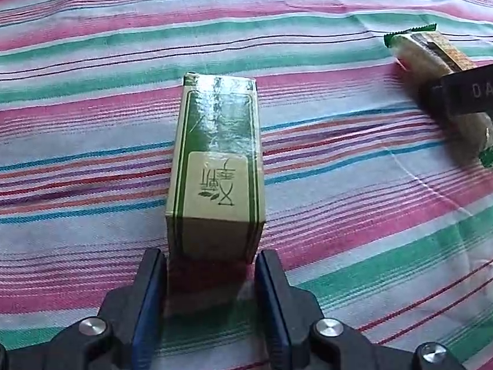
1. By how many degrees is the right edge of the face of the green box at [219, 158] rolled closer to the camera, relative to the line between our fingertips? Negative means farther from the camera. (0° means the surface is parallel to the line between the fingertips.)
-2
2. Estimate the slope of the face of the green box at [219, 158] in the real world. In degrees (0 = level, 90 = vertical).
4°
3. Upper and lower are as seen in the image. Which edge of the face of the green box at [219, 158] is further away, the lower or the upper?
upper
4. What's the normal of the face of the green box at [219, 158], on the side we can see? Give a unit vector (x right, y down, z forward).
[0.13, -0.51, -0.85]
